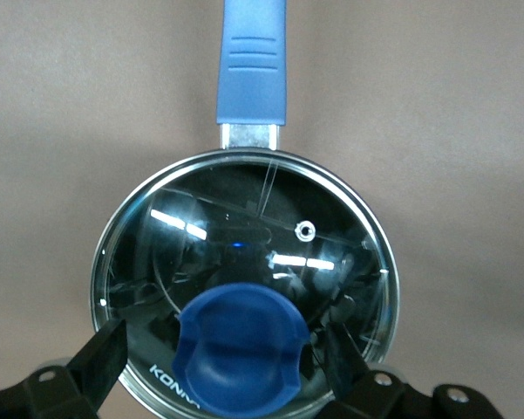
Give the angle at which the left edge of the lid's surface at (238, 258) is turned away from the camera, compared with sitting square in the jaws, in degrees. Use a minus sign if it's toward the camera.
2
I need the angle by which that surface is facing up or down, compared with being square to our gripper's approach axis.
Down by 3 degrees
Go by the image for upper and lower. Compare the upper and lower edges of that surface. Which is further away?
Lower
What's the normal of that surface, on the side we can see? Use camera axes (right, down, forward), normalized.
(0.00, 0.14, -0.99)
